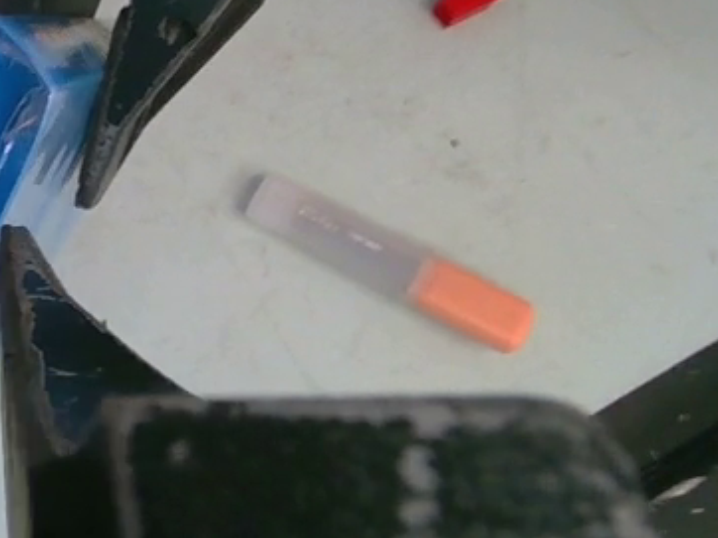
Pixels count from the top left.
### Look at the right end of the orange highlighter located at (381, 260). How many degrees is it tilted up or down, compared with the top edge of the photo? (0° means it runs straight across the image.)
down by 27 degrees

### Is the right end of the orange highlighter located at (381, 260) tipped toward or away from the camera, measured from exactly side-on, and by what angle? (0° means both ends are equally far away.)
0 degrees

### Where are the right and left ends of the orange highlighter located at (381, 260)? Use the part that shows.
(528, 334) and (252, 195)

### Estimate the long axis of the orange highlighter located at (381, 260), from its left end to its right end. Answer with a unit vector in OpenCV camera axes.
[0.88, 0.47, -0.01]

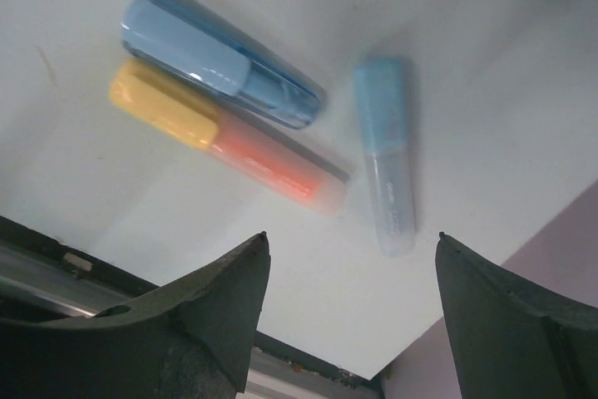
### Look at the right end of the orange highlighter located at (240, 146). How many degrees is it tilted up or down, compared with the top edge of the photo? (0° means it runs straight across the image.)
down by 30 degrees

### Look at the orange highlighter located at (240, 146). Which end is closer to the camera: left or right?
left

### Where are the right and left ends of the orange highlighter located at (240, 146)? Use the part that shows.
(341, 204) and (116, 75)

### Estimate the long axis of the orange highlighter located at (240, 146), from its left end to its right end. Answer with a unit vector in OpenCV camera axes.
[0.82, 0.45, 0.34]

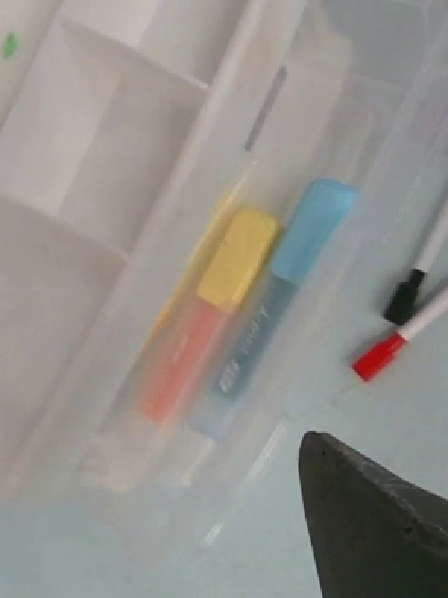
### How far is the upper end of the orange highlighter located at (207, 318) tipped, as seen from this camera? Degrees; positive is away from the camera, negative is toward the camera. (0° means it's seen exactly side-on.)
-5

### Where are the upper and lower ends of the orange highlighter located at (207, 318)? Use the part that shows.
(265, 212) and (152, 420)

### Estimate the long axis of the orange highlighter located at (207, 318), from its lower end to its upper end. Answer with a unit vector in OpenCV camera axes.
[0.47, -0.88, -0.05]

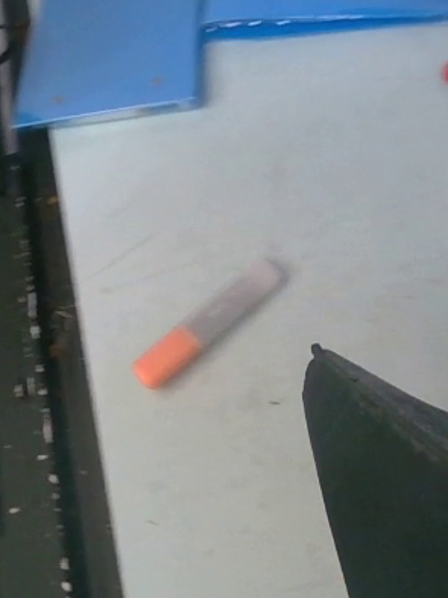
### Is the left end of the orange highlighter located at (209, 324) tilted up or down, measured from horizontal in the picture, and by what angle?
down by 40 degrees

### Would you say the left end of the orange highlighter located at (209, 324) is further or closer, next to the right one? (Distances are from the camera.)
closer

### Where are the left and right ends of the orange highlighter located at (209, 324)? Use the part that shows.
(140, 381) and (278, 266)

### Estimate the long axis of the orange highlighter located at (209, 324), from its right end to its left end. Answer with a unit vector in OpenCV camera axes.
[-0.73, 0.61, -0.30]

